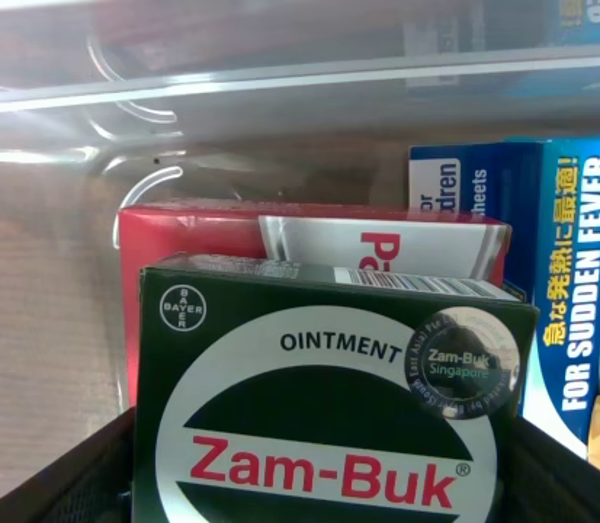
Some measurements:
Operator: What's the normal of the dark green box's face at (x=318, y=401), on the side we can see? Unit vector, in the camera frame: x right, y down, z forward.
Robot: x=-0.06, y=0.10, z=-0.99
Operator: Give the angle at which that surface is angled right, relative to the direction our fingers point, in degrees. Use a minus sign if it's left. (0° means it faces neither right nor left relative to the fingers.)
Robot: -3
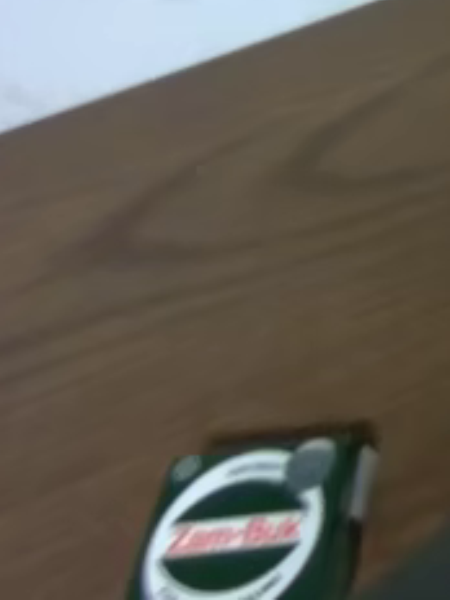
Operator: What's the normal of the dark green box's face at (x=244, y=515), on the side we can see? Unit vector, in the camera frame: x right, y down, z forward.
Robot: x=-0.47, y=-0.48, z=-0.74
